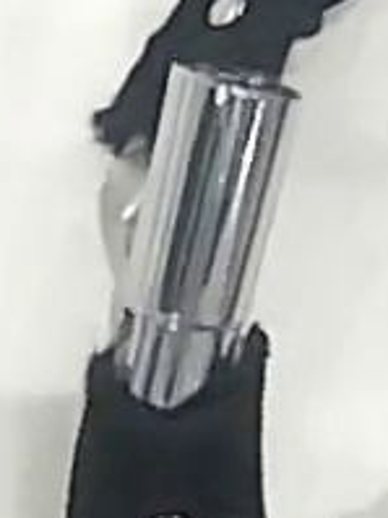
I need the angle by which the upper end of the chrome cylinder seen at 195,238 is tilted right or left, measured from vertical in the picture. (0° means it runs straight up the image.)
right by 13 degrees
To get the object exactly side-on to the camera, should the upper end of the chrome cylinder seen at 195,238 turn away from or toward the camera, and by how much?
turn it away from the camera by 10 degrees
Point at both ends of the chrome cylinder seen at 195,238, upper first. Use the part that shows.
233,71 and 156,408
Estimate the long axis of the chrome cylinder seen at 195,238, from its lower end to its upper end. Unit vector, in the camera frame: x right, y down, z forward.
(0.22, -0.96, -0.19)
